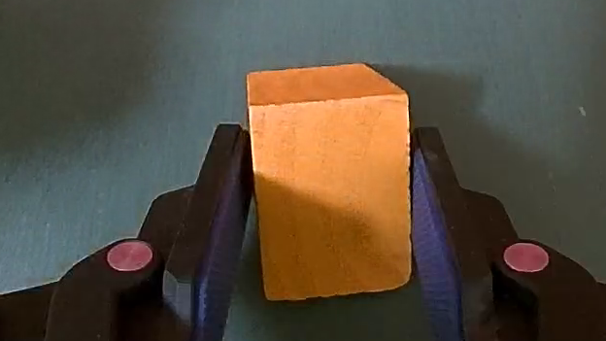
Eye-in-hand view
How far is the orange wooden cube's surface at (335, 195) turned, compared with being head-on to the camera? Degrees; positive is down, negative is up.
22

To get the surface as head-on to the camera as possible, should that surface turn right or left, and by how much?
turn it left by 9°

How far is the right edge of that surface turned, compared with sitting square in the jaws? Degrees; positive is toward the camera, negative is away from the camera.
-7

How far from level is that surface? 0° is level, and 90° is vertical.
44°

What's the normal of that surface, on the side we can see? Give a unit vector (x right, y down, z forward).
[0.10, 0.33, -0.94]

